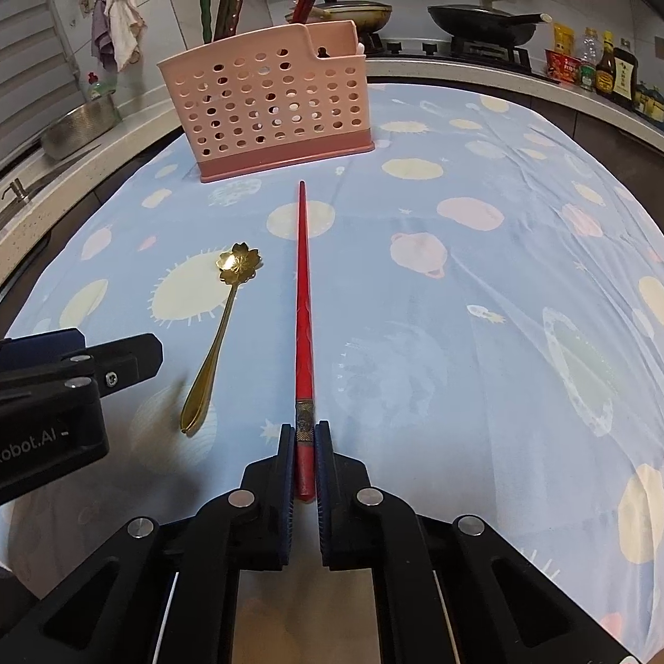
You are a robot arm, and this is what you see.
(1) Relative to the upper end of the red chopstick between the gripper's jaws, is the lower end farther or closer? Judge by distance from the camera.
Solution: closer
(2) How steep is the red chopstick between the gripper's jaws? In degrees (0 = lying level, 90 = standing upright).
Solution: 2 degrees
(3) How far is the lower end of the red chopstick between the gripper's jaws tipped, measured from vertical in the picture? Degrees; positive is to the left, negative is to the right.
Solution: -1
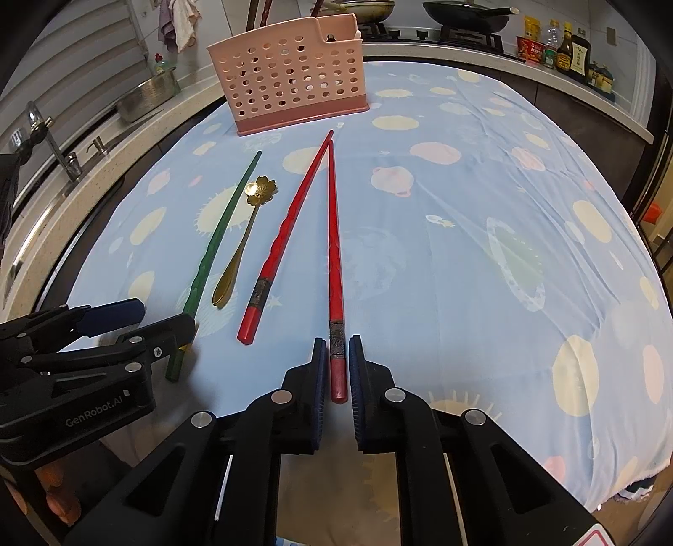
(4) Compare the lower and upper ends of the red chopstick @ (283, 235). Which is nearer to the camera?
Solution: lower
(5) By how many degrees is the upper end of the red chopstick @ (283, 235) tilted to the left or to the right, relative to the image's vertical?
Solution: 23 degrees right
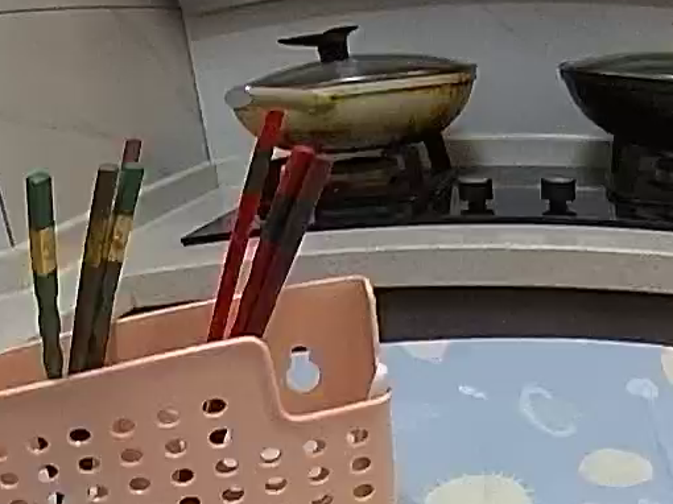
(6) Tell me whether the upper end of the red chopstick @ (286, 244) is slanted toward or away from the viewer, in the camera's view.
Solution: toward
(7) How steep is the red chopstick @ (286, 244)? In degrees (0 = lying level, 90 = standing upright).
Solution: 60 degrees
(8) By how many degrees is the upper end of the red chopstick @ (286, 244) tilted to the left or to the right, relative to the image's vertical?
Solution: 23 degrees right
